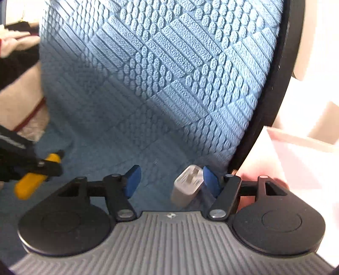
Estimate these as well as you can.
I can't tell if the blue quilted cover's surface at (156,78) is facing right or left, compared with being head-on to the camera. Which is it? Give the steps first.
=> Normal (right, down, forward): [-0.20, 0.56, -0.81]
Result: Left.
